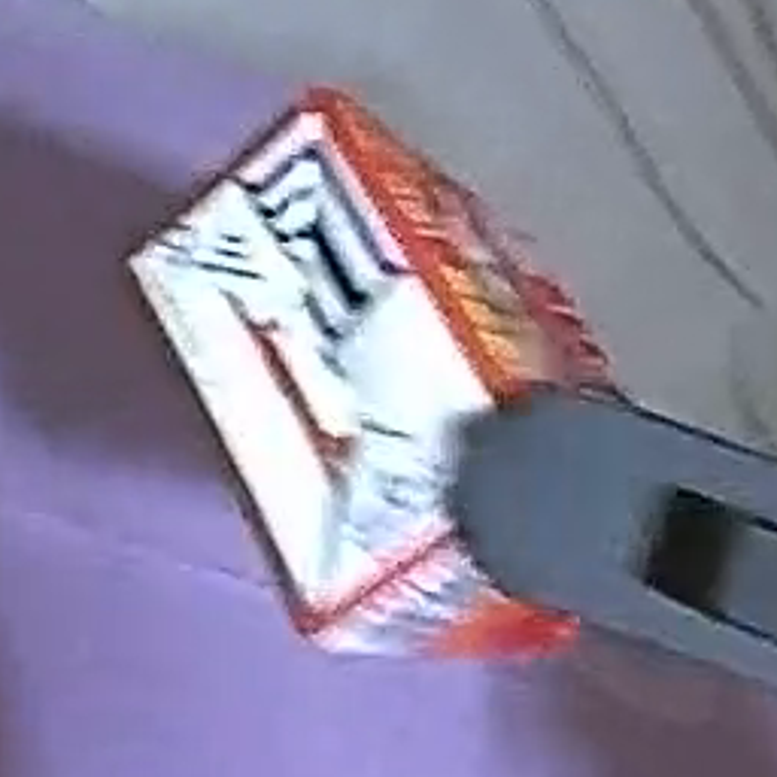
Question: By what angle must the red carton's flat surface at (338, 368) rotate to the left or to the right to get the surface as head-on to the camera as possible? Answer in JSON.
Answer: {"turn": "right", "degrees": 28}

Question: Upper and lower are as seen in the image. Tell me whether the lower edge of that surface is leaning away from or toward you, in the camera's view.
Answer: toward

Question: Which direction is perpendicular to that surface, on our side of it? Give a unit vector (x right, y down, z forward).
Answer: [-0.43, -0.15, -0.89]

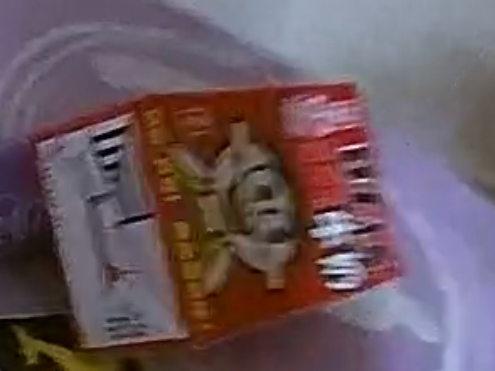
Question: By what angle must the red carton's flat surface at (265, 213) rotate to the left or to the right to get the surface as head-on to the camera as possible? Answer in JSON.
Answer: {"turn": "left", "degrees": 53}

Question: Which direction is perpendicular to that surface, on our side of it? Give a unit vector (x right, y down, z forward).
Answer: [0.77, -0.23, -0.59]

